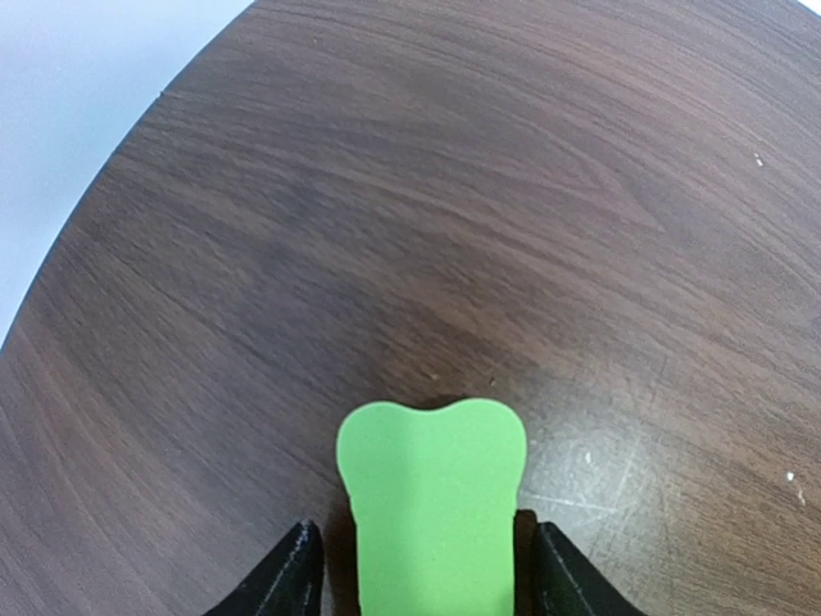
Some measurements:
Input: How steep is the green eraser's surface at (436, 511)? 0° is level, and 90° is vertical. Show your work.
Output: Normal (right, down, forward): x=-0.10, y=-0.28, z=-0.96
Up: x=-0.10, y=-0.29, z=-0.95
Result: 1 deg.
